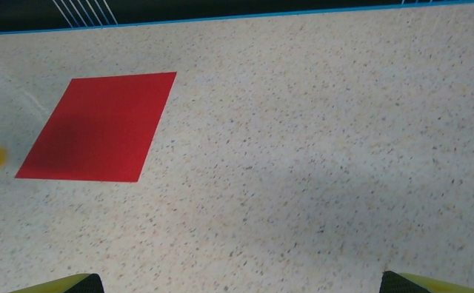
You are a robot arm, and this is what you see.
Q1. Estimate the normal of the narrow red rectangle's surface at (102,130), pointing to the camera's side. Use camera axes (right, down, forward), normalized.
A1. [-0.20, -0.59, -0.78]

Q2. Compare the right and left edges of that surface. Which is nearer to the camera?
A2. right

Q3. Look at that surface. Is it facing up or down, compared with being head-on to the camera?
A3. up

